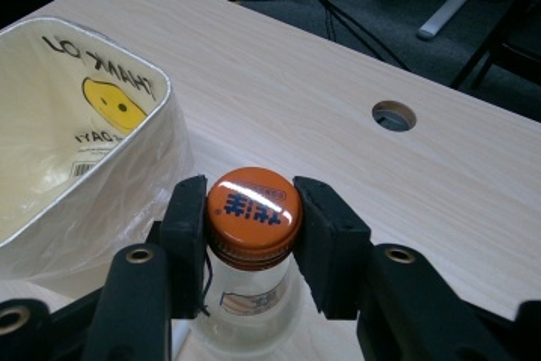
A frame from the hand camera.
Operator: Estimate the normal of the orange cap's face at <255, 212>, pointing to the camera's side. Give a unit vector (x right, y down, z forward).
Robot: [0.12, -0.63, -0.76]
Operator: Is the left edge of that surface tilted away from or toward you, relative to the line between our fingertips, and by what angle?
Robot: 0 degrees.
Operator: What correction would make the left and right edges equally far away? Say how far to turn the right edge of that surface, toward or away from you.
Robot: Turn it 6 degrees toward me.
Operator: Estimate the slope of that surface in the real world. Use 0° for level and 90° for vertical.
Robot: 8 degrees.
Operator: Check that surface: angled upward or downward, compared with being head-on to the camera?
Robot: Up.
